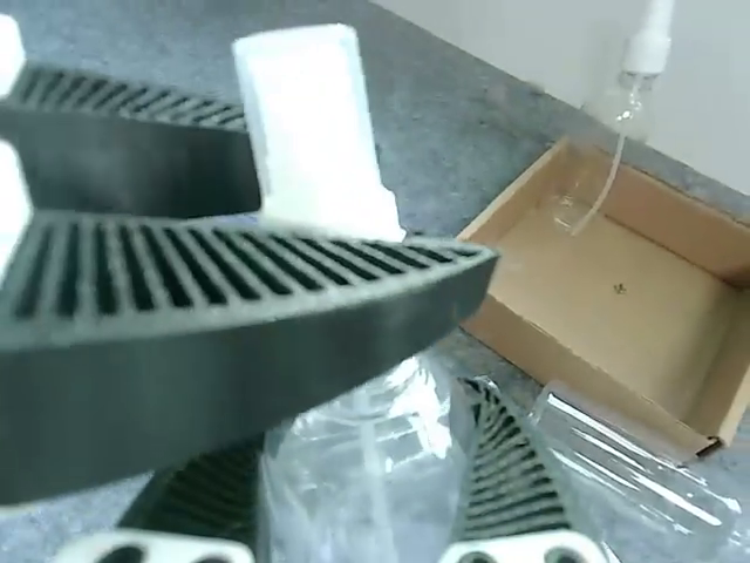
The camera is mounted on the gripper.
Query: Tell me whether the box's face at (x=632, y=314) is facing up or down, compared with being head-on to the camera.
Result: up
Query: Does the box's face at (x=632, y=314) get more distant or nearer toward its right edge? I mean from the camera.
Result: more distant
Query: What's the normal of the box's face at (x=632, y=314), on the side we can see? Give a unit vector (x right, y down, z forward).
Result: x=0.08, y=-0.62, z=-0.78
